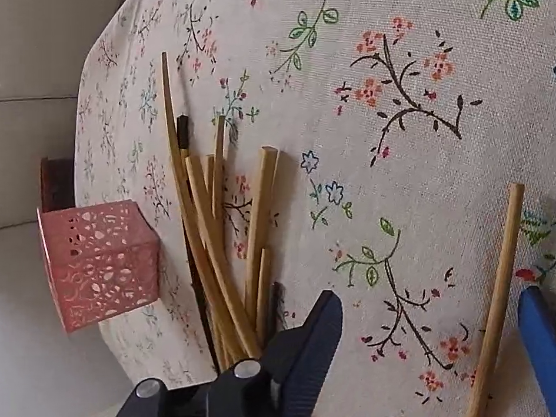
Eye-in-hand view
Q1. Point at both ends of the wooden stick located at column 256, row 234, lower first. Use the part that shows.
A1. column 248, row 322 and column 272, row 147

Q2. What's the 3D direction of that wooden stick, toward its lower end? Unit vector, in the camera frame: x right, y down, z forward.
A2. [-0.17, 0.91, 0.37]

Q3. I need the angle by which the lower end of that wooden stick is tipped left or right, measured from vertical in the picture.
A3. left by 8°

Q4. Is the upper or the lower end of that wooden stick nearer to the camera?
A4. upper

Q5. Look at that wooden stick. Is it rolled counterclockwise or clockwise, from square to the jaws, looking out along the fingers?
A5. clockwise

